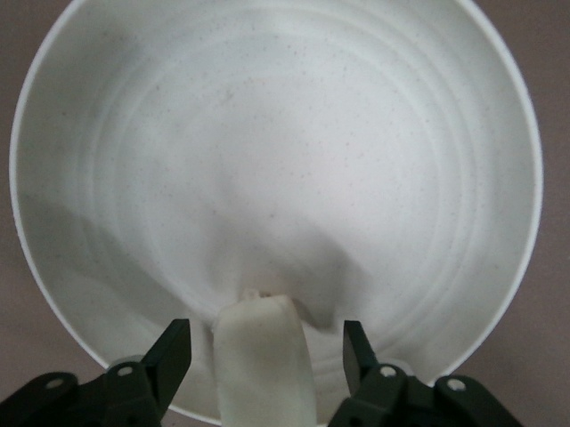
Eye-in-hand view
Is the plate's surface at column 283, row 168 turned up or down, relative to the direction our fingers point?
Down

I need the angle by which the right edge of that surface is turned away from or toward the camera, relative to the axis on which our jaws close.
Toward the camera by 3°

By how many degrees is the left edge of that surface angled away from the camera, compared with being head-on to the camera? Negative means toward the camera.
3

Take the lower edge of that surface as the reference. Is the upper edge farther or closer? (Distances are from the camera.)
Closer

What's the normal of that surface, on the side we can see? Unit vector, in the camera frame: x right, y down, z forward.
x=-0.06, y=0.28, z=-0.96

